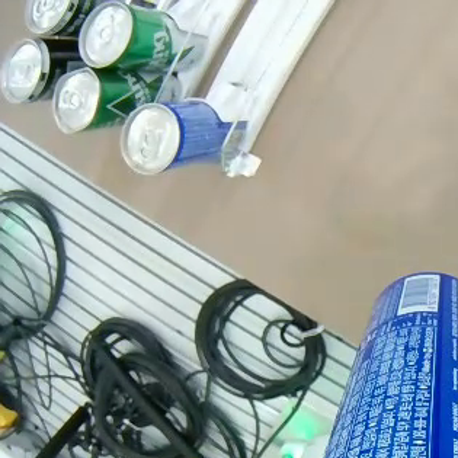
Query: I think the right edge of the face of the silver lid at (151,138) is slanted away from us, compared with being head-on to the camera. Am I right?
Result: no
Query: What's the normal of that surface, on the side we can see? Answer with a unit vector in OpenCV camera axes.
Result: [-0.38, 0.21, -0.90]
